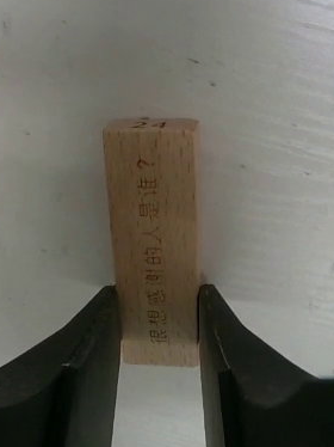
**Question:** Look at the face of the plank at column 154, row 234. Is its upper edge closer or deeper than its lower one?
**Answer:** Closer.

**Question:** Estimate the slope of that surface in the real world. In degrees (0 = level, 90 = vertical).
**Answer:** 4 degrees.

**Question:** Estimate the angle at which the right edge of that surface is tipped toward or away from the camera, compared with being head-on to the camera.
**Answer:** Toward by 6 degrees.

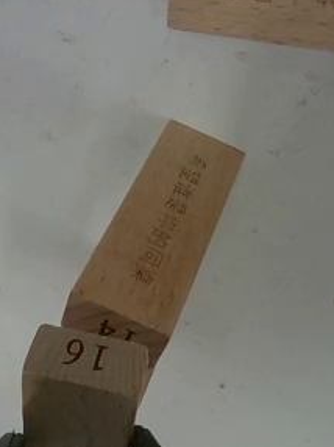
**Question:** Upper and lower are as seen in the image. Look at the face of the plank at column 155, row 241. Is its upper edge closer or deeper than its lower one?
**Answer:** Deeper.

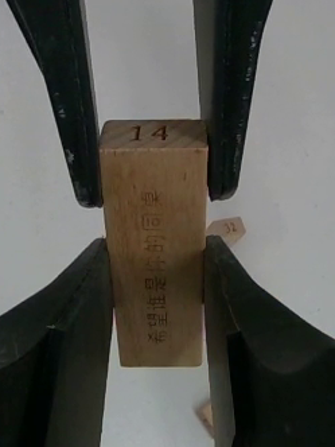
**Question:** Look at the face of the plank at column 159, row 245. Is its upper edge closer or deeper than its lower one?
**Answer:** Closer.

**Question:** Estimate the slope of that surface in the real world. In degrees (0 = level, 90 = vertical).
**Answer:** 62 degrees.

